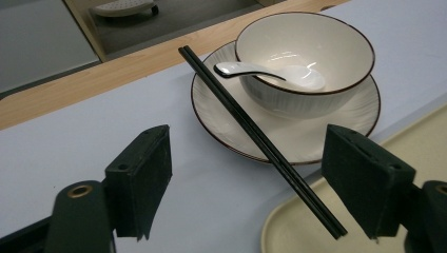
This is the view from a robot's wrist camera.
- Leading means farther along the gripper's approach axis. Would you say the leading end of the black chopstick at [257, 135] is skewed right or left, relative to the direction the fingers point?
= left
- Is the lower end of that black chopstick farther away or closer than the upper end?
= closer
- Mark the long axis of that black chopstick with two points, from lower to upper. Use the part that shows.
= [342, 236] and [182, 46]
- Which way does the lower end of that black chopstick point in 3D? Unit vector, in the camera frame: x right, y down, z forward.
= [0.53, 0.70, -0.48]
